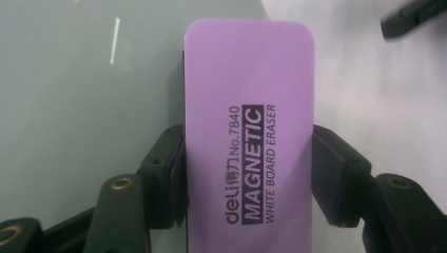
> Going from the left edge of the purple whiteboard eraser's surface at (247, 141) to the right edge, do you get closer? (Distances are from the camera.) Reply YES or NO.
NO
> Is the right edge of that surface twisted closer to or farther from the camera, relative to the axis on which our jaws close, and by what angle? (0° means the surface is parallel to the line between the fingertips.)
farther from the camera by 6 deg
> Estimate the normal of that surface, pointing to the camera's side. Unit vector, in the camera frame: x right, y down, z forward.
[0.10, -0.02, -0.99]
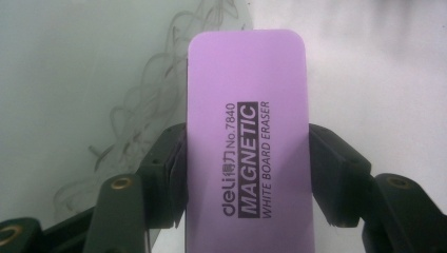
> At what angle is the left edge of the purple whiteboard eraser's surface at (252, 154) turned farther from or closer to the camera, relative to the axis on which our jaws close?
closer to the camera by 1 deg
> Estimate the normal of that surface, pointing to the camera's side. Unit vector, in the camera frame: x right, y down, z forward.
[0.02, -0.09, -1.00]
